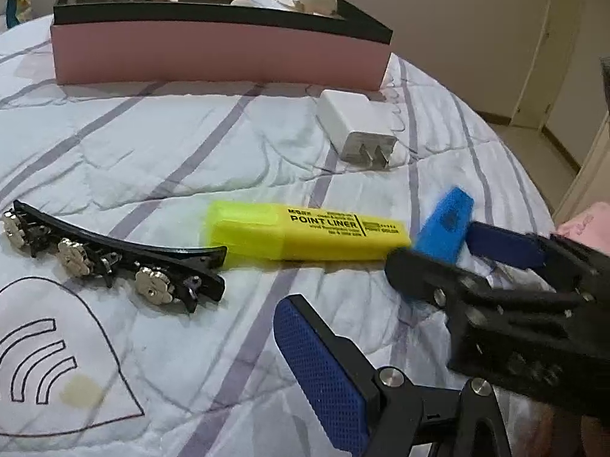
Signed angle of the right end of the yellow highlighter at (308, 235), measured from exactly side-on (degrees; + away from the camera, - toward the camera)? 28
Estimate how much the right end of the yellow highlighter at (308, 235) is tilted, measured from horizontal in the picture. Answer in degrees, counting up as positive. -6
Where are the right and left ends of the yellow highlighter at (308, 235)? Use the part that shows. (410, 244) and (205, 224)
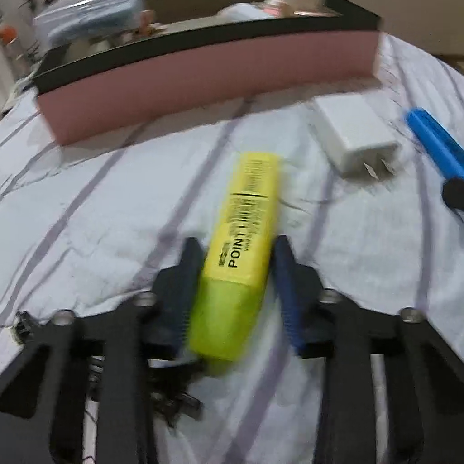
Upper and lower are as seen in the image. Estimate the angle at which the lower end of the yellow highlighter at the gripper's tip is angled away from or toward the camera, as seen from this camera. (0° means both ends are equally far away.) Toward by 26°
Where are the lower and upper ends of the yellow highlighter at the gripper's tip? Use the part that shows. (213, 357) and (262, 151)
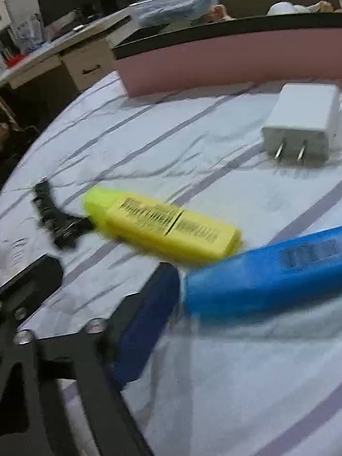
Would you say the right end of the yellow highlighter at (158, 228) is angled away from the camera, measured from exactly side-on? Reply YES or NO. NO
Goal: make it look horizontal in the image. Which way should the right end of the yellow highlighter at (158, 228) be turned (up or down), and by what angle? Turn it up by 18°
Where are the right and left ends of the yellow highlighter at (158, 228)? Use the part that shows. (237, 251) and (82, 201)
